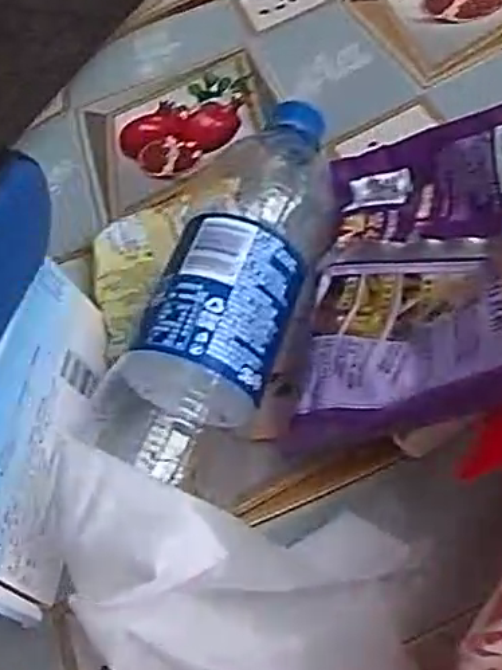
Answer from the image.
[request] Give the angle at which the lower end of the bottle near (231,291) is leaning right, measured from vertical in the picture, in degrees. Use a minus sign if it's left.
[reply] -27
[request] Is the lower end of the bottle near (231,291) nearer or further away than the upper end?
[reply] Nearer.
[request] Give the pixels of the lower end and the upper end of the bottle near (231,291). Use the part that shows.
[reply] (141,470) and (321,110)
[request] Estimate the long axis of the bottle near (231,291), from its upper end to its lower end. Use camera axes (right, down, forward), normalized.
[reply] [-0.36, 0.80, -0.48]
